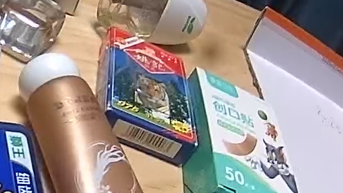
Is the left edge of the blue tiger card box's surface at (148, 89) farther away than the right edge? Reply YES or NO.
NO

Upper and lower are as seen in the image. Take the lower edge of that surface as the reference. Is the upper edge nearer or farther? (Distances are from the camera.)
Farther

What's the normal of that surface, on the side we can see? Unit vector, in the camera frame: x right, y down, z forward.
x=0.49, y=-0.71, z=-0.51

